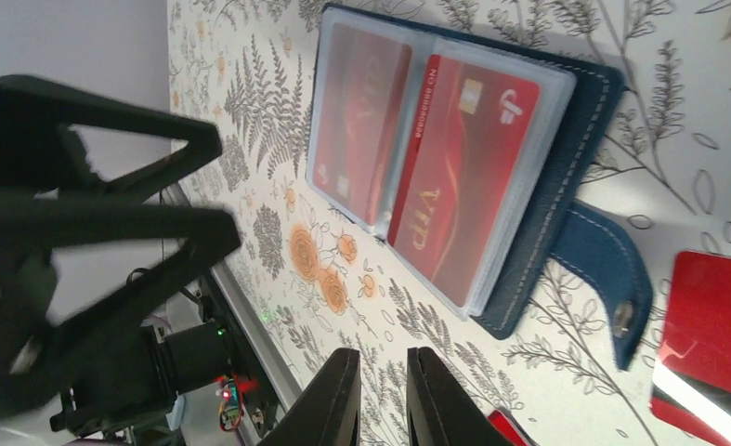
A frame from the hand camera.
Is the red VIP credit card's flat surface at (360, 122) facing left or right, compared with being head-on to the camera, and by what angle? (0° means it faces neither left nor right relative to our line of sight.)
50° left

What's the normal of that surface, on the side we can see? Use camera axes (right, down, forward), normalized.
[-0.76, 0.18, -0.63]

